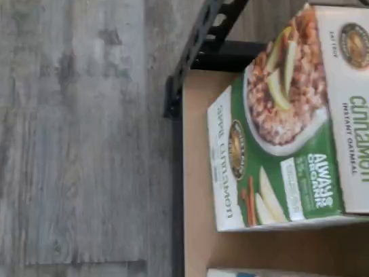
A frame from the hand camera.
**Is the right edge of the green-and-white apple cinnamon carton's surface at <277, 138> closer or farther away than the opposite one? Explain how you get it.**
Normal (right, down, forward): (-0.96, -0.01, -0.26)
Result: closer

